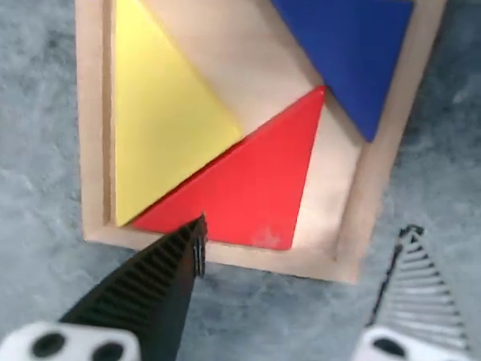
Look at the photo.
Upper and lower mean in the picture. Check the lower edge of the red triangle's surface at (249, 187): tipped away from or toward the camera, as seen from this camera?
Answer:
away
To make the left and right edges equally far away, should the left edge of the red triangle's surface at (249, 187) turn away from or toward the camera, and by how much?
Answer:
turn it toward the camera by 1°
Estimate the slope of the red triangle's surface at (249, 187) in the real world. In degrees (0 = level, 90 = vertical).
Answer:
2°
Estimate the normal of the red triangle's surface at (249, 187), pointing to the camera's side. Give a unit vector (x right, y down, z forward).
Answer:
[-0.04, 0.43, -0.90]
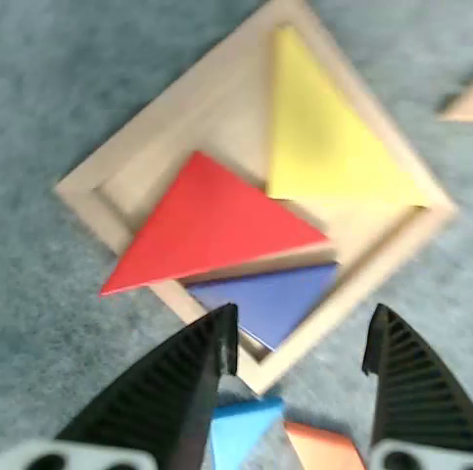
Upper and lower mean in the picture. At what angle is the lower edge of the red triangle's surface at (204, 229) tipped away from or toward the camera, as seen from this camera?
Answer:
0°
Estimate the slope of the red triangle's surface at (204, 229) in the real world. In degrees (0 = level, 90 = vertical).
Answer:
8°
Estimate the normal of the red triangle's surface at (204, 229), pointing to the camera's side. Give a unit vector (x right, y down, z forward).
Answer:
[0.17, 0.01, -0.98]
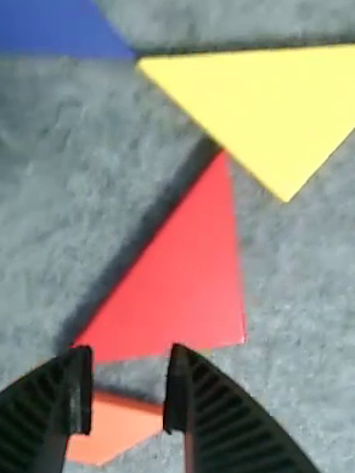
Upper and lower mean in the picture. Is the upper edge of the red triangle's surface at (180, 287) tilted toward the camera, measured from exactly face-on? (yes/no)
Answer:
yes
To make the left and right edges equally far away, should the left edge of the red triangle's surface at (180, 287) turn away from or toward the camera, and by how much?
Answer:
turn it away from the camera by 6°
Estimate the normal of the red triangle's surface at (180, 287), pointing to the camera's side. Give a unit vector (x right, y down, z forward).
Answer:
[0.10, 0.13, -0.99]
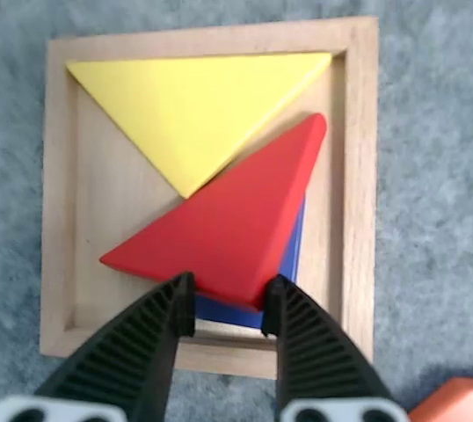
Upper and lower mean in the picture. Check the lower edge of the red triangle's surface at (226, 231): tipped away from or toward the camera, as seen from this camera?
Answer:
toward
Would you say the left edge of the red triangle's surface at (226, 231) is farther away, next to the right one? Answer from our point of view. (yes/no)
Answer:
yes
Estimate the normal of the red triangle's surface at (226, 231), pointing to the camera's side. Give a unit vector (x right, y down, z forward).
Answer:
[-0.39, -0.40, -0.83]
